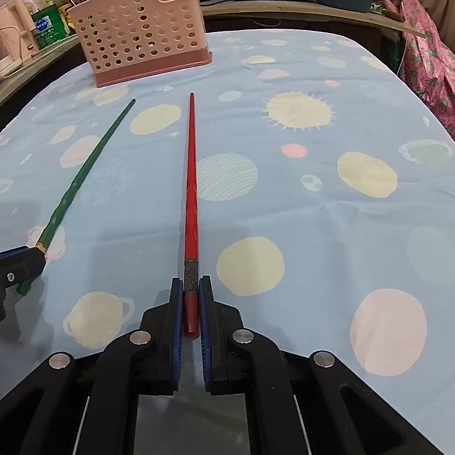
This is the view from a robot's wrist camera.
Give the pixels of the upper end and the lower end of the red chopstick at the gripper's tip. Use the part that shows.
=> (191, 92) and (191, 338)
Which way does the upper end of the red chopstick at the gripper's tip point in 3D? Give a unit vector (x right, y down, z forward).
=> (-0.09, -0.78, 0.61)
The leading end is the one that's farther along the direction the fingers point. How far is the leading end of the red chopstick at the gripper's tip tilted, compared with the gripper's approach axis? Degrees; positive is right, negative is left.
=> 0
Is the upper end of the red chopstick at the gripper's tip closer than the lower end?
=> No
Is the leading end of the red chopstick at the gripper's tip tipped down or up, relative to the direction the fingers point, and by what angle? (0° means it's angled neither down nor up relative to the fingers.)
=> Up by 36 degrees
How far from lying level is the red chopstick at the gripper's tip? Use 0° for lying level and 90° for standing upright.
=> 2 degrees
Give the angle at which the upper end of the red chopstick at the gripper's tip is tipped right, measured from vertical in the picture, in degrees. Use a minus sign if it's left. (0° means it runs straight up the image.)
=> 0
